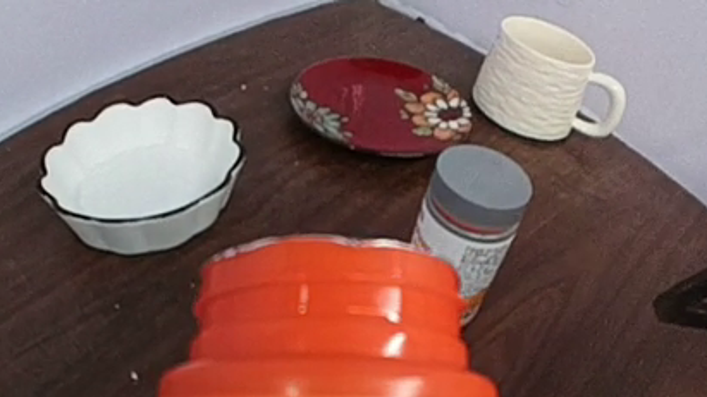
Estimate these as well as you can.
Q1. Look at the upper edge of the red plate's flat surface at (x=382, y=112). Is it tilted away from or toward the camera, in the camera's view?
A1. away from the camera

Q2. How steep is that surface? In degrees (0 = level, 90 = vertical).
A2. 1 degree

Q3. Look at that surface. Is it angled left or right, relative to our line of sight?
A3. right

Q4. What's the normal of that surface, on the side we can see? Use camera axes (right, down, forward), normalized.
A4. x=0.13, y=-0.74, z=-0.66

